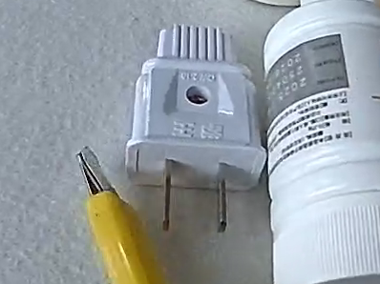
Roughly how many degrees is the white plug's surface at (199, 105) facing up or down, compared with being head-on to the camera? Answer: Up by 39°
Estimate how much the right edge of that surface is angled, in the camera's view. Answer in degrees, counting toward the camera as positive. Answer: -8
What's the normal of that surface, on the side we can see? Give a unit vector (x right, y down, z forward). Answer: (0.09, -0.58, -0.81)
